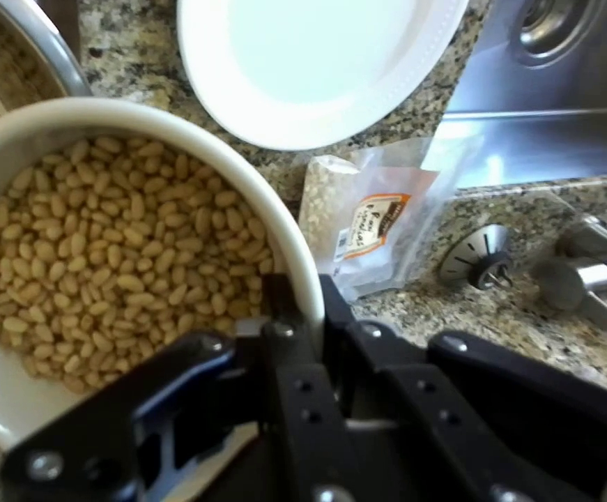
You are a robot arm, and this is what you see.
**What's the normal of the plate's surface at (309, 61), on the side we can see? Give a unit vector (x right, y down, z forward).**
x=0.42, y=0.68, z=-0.60

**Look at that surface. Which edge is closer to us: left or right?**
Left.

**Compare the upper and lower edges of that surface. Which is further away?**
Lower.

